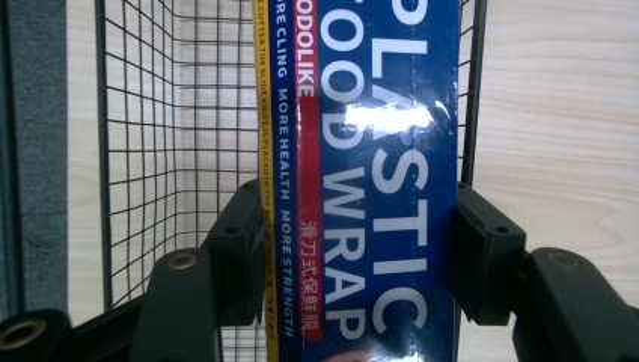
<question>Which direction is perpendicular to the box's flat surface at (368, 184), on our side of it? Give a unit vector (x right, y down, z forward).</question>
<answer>x=0.12, y=0.05, z=-0.99</answer>
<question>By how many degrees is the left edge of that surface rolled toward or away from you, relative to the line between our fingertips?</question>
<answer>7 deg toward</answer>
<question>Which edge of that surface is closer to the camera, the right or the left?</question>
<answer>left</answer>
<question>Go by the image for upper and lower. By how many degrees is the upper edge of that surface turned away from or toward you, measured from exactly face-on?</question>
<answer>4 deg toward</answer>
